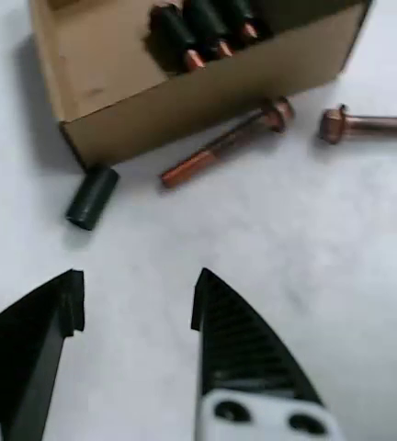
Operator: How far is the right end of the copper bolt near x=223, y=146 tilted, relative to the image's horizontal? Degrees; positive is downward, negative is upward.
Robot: -33
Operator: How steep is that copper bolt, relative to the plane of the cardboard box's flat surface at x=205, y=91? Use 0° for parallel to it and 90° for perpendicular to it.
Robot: 12 degrees
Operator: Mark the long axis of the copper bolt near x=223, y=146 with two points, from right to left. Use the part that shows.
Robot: x=290, y=103 and x=163, y=184
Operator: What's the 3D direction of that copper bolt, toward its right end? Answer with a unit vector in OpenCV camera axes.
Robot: (0.84, -0.54, 0.06)
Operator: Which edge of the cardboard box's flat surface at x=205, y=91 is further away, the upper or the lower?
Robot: lower
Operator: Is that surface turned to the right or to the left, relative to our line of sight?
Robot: right
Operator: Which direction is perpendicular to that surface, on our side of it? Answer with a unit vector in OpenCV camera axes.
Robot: (0.32, 0.86, -0.40)
